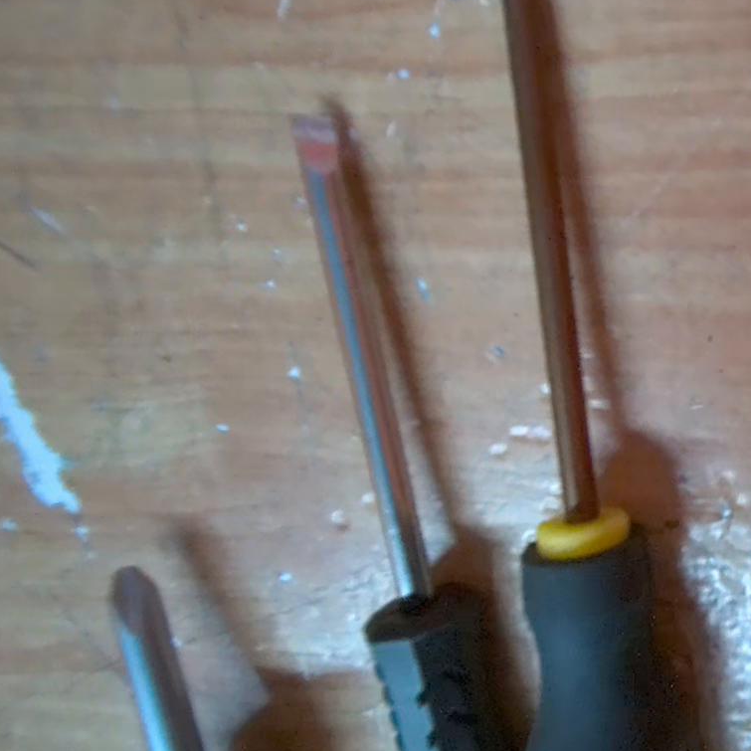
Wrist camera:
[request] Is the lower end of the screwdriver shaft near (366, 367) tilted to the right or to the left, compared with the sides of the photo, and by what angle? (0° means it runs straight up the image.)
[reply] right by 13°
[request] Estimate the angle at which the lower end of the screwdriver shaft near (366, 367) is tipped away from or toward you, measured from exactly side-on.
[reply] away by 3°
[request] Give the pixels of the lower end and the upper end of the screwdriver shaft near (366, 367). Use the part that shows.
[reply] (419, 600) and (309, 116)
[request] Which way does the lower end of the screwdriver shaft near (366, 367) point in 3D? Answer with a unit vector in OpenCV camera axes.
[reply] (0.19, 0.98, 0.05)
